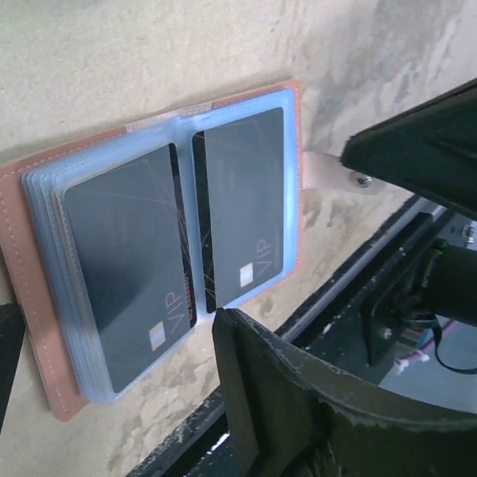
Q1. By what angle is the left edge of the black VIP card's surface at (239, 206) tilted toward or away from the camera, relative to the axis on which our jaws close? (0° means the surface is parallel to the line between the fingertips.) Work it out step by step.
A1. Normal (right, down, forward): [0.75, 0.25, -0.61]
Line between the fingertips: [0.97, 0.01, 0.24]
Result: 36° toward

